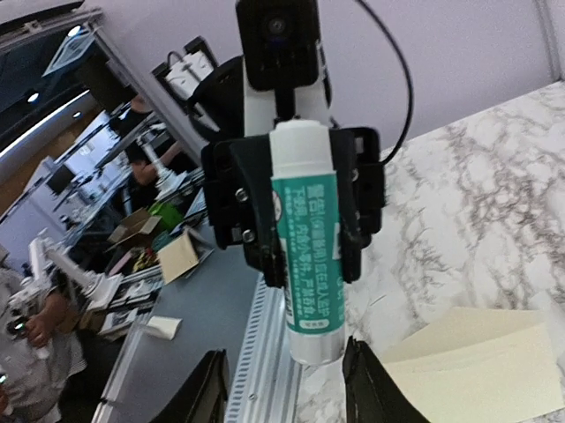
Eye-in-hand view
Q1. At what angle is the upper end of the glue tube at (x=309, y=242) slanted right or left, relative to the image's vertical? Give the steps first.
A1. Ends: upper (x=296, y=120); lower (x=319, y=365)
Result: Left by 5 degrees.

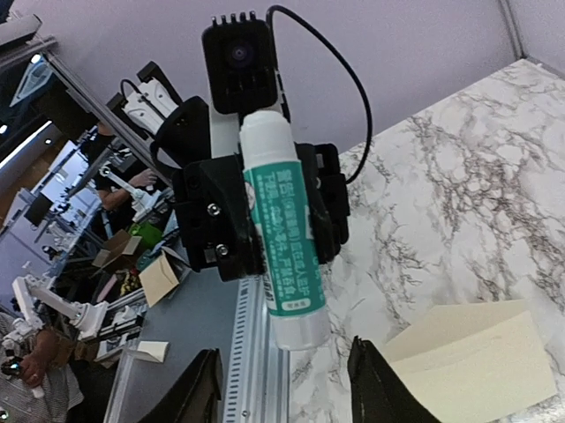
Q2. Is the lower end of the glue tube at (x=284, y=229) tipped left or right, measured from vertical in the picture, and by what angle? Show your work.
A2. Ends: lower (x=305, y=349); upper (x=262, y=110)
Result: Right by 10 degrees.

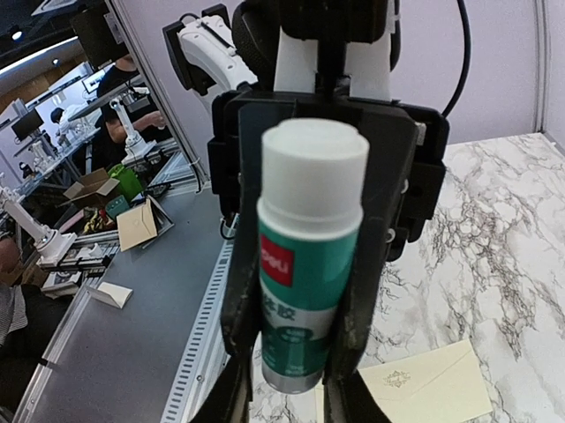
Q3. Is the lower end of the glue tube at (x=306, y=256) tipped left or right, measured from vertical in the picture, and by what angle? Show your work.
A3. Ends: lower (x=288, y=393); upper (x=319, y=119)
Result: Left by 6 degrees.

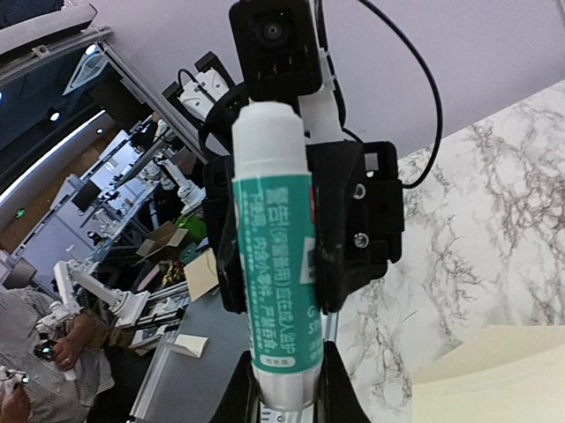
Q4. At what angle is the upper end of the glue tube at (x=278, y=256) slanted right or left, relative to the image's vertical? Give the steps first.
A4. Ends: upper (x=268, y=101); lower (x=289, y=411)
Result: Left by 4 degrees.

